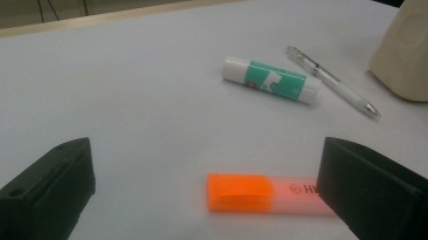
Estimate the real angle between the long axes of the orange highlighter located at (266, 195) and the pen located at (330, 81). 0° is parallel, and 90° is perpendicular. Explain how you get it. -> Ends: right (334, 200); left (206, 191)
Axis, left to right (right, down, forward): x=0.99, y=0.08, z=0.13
Other ends: right (379, 117); left (287, 48)
Other axis, left to right: x=0.39, y=0.63, z=-0.67
Result: 70°
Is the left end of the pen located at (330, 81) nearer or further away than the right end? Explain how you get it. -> Ends: left (287, 48); right (379, 117)
Axis, right to left (right, down, forward): x=-0.39, y=-0.63, z=0.67
Result: further away
